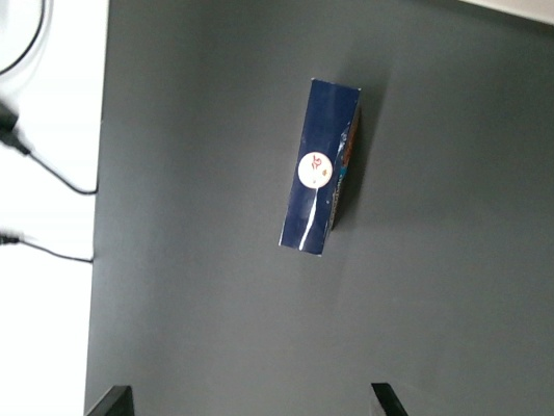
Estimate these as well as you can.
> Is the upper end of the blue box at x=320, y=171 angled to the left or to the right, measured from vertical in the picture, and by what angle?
to the right by 12°
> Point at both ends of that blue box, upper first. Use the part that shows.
x=339, y=84 and x=303, y=251
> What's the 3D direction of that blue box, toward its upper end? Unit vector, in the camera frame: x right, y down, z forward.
(0.18, -0.96, -0.22)
